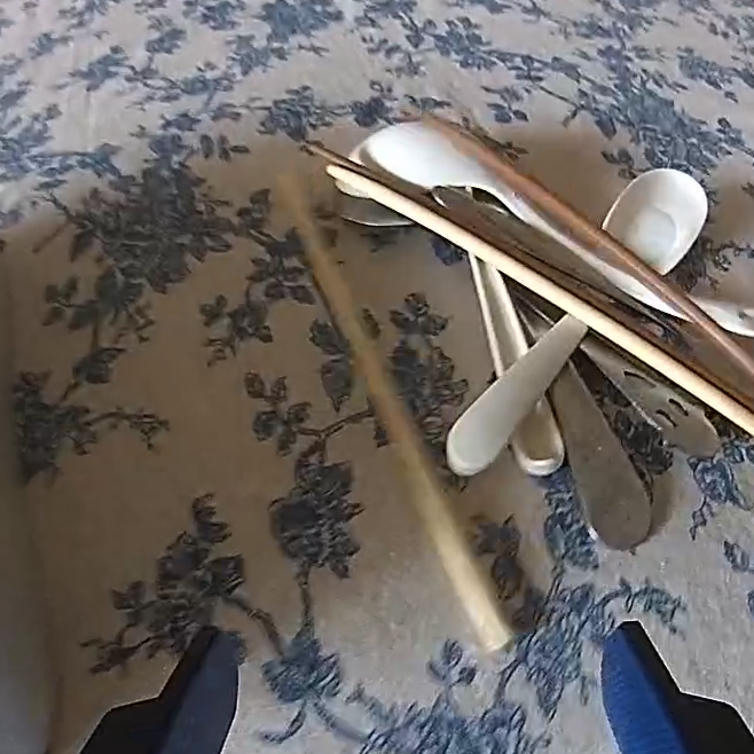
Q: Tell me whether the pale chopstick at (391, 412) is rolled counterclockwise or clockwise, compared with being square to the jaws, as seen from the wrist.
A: Counterclockwise.
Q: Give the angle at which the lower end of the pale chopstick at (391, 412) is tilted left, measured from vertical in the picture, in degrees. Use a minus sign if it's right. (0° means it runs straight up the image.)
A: -25
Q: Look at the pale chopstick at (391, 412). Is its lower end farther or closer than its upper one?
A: Closer.
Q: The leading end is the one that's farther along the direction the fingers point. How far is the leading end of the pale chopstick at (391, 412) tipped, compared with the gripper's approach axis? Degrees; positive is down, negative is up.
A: -44
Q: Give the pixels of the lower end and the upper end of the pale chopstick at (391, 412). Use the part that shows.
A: (501, 650) and (282, 175)
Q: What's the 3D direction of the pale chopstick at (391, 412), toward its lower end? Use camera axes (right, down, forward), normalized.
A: [0.34, 0.74, -0.58]
